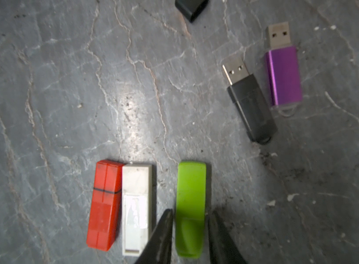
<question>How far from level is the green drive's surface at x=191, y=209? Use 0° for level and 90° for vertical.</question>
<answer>6 degrees</answer>
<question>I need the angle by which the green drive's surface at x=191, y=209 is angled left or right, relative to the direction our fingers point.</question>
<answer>2 degrees left</answer>
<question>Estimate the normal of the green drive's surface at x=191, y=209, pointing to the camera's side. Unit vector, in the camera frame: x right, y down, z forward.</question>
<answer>[-0.12, -0.06, -0.99]</answer>
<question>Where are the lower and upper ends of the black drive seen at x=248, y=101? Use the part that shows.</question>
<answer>x=267, y=143 and x=229, y=58</answer>
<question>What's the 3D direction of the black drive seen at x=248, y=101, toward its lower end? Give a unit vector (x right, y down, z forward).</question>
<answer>[0.41, 0.91, -0.07]</answer>
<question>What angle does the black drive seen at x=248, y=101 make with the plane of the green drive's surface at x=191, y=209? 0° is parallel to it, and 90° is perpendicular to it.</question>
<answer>2 degrees</answer>
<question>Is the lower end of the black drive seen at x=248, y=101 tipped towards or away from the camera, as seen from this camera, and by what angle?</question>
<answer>3 degrees towards</answer>
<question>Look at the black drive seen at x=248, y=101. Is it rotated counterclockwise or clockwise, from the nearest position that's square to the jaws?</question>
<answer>Counterclockwise</answer>
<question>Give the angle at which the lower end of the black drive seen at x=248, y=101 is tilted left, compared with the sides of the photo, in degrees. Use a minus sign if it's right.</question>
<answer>-24</answer>
